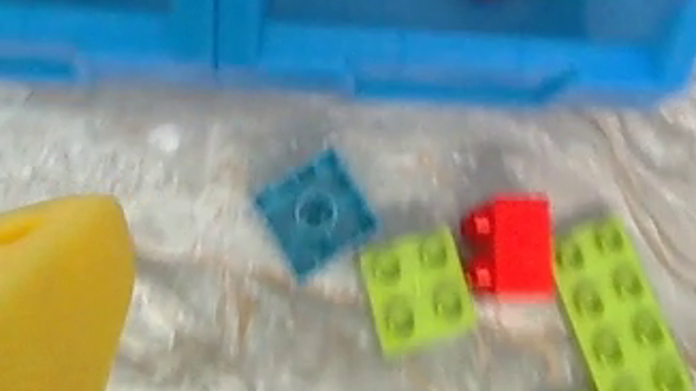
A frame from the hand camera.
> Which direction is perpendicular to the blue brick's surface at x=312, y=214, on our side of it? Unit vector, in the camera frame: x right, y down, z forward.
(0.11, -0.21, -0.97)
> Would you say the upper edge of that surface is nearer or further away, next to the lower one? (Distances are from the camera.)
further away
